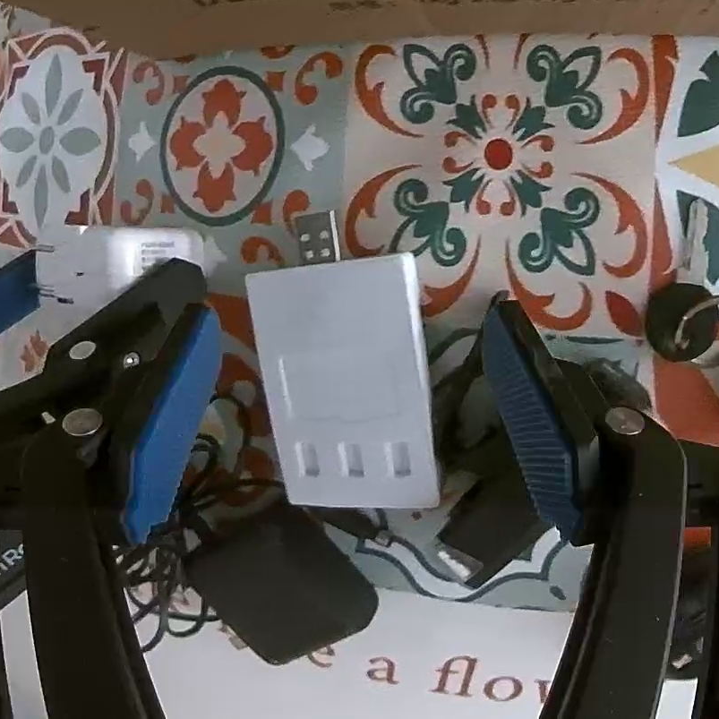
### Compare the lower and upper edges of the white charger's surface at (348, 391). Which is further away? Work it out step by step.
Normal (right, down, forward): [-0.32, 0.28, -0.91]
Result: lower

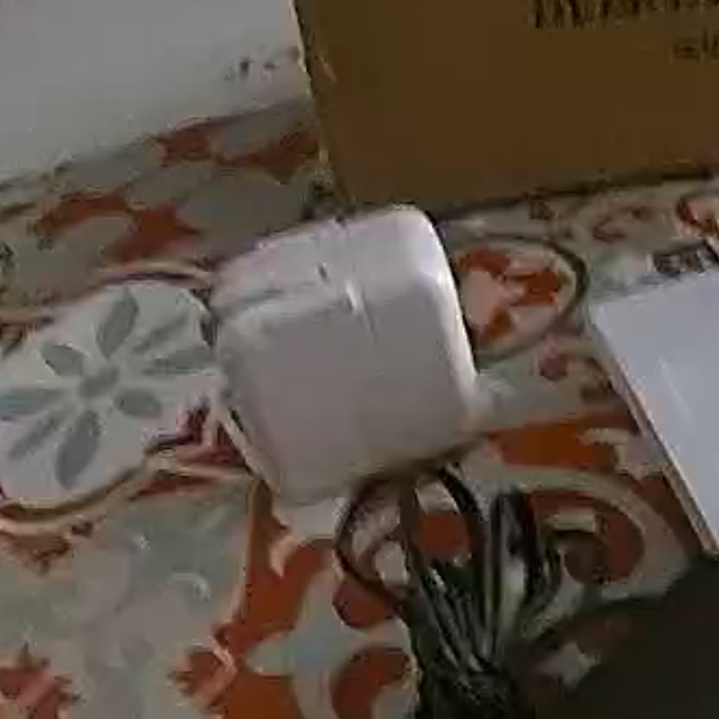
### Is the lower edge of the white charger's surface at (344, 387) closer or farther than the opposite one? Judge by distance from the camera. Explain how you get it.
Normal (right, down, forward): [0.17, 0.54, -0.82]
Result: farther

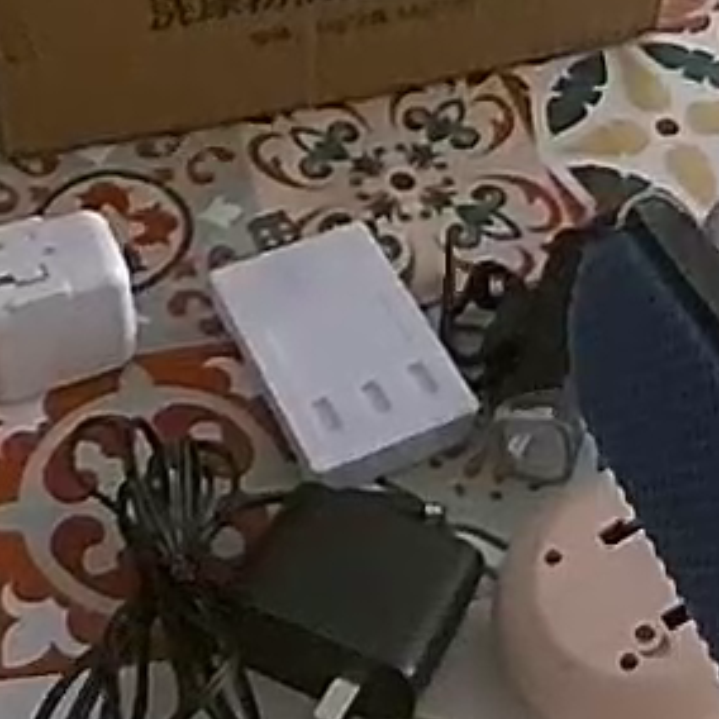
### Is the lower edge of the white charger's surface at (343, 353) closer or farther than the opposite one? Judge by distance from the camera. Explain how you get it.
Normal (right, down, forward): [0.05, -0.59, -0.81]
Result: closer

